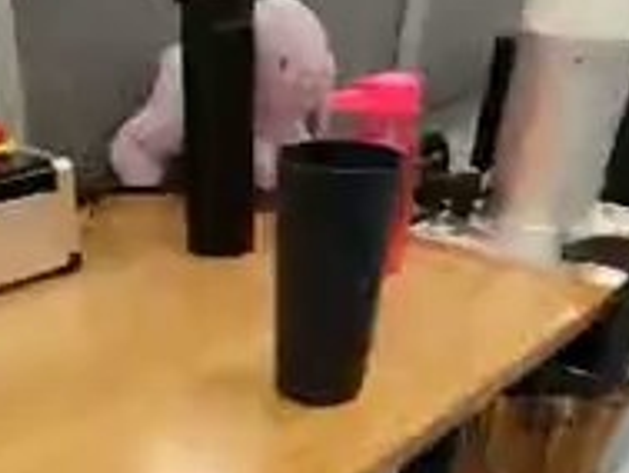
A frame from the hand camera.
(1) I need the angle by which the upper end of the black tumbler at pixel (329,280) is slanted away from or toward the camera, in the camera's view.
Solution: 23 degrees toward
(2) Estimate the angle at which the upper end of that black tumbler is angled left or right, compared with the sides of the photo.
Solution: 7 degrees right
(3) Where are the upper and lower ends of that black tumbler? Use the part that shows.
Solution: (346,140) and (314,405)
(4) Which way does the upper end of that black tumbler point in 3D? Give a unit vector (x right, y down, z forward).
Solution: (0.08, -0.94, -0.34)
